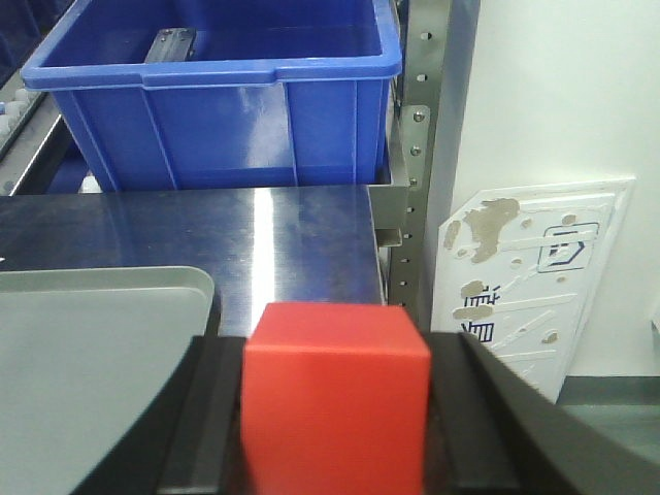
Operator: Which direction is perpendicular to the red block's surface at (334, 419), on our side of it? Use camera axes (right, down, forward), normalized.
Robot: [0.04, 0.22, -0.97]
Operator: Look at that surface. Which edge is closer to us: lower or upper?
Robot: The upper edge
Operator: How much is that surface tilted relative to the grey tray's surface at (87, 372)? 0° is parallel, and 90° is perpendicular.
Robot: 60°
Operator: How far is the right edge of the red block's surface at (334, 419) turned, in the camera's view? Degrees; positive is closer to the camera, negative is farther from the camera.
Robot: -3
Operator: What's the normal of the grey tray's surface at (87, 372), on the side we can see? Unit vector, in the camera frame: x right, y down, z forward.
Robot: [-0.06, -0.73, -0.68]
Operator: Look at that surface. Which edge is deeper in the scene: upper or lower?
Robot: The upper edge
